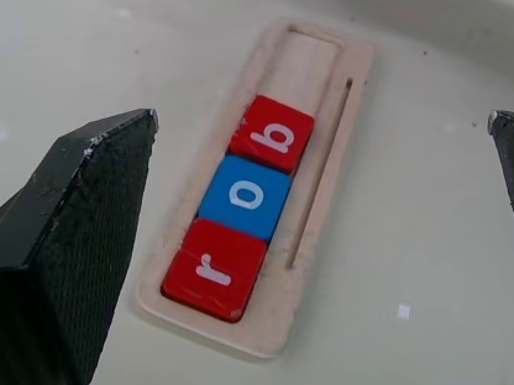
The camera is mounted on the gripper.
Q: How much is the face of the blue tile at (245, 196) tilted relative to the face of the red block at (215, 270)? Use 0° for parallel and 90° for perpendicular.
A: 1°.
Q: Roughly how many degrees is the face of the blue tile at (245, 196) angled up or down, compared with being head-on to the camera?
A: Up by 26°.
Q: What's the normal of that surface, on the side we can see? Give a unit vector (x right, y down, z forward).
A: x=0.05, y=-0.45, z=-0.89
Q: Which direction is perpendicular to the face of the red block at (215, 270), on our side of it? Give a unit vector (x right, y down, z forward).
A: x=0.04, y=-0.45, z=-0.89
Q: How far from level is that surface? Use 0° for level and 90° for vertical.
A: 2°.
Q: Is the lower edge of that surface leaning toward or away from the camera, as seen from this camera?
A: Toward.
